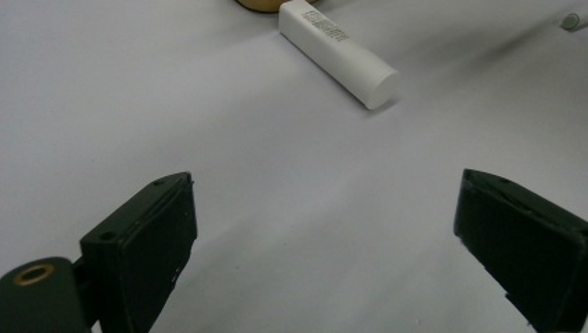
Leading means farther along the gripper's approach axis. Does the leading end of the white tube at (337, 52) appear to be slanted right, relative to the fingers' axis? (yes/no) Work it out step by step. Ends: left (280, 7); right (391, 96)
Axis, right to left (right, down, forward): (-0.60, -0.69, 0.41)
Fingers: (0.00, -0.32, 0.95)
Result: No.
